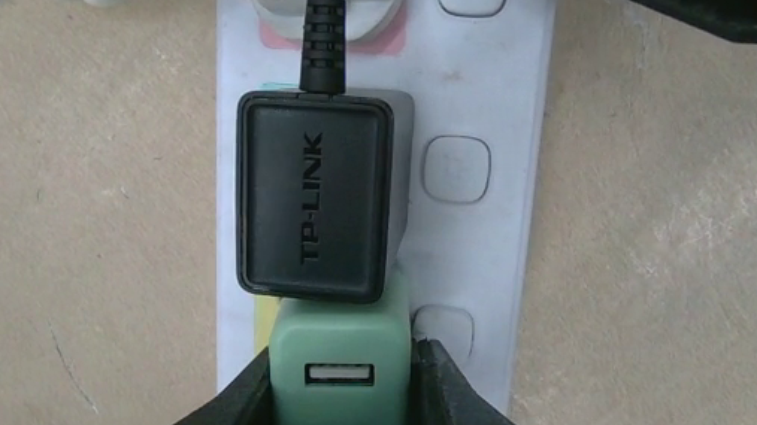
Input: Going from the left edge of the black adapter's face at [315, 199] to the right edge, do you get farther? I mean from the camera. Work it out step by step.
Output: Normal (right, down, forward): [-0.10, 0.18, -0.98]
Result: No.
